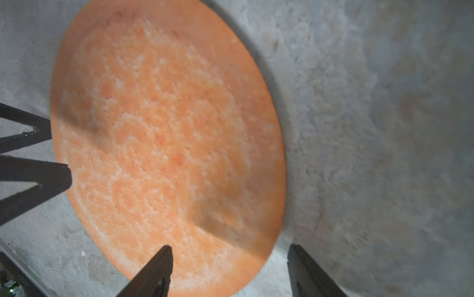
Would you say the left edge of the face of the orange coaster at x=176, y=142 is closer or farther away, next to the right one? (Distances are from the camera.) Farther away.
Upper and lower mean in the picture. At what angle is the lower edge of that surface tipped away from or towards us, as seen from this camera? 12 degrees away from us.
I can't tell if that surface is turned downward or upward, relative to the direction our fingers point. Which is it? Upward.
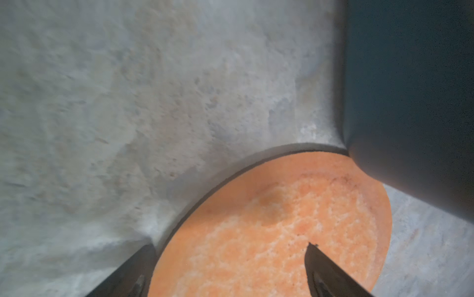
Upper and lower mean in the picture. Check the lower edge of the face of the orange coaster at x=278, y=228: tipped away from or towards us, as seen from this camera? Away from us.
